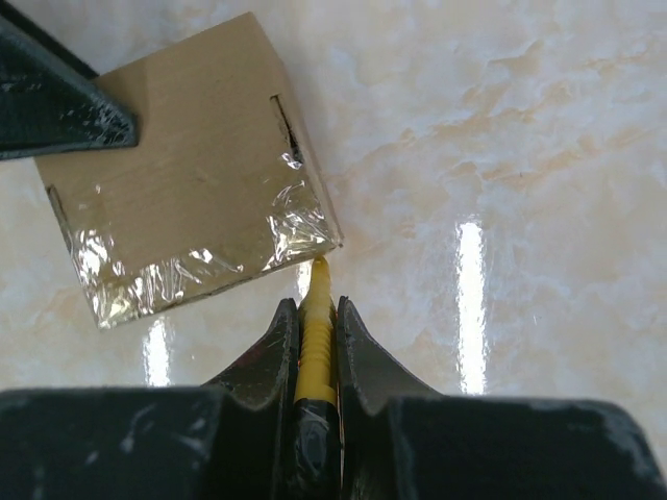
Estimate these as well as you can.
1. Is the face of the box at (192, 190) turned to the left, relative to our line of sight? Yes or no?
yes
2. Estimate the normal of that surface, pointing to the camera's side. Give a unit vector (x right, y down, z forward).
x=-0.07, y=0.05, z=-1.00
